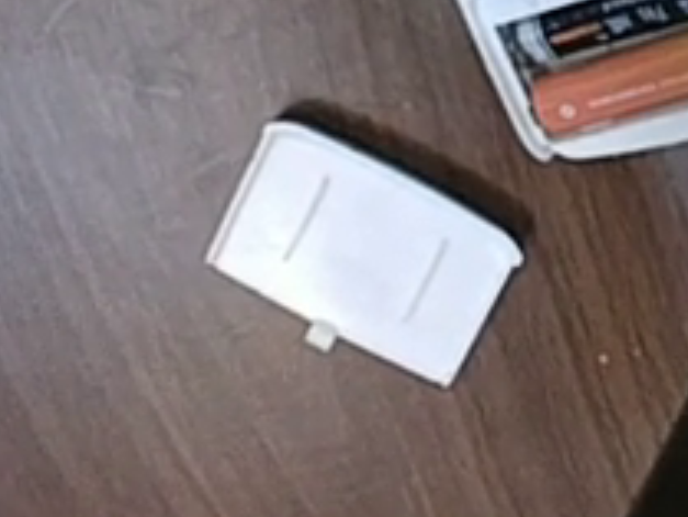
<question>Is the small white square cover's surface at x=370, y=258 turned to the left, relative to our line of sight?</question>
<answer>Yep.</answer>
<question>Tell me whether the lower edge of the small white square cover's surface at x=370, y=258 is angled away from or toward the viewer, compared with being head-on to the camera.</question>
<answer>Away.</answer>
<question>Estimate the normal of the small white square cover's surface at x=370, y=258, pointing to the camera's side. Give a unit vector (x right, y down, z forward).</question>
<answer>x=-0.18, y=0.39, z=-0.90</answer>
